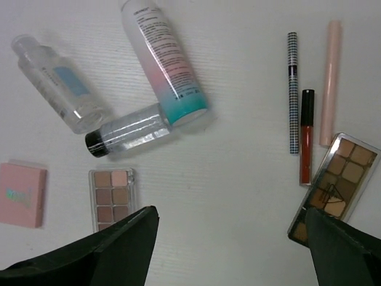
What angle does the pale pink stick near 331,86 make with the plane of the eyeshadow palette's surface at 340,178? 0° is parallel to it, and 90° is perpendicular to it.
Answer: 1°
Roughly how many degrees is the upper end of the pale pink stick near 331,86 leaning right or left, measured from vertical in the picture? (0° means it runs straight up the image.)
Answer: 4° right
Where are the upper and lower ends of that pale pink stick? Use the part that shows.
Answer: 336,20 and 326,146
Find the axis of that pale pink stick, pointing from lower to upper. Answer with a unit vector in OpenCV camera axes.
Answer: [0.06, -1.00, 0.03]
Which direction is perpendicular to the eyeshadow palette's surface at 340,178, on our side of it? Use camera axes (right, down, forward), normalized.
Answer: [-0.23, -0.02, -0.97]
